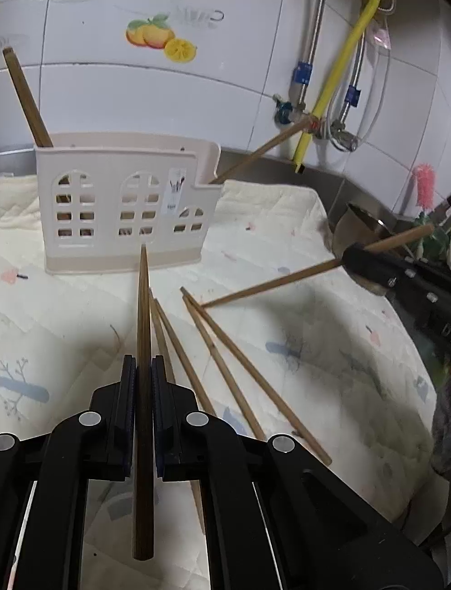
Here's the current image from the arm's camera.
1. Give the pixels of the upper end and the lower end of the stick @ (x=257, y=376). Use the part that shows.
(x=180, y=288) and (x=329, y=464)
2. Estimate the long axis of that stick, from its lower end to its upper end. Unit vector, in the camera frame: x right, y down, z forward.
[-0.66, -0.66, 0.36]
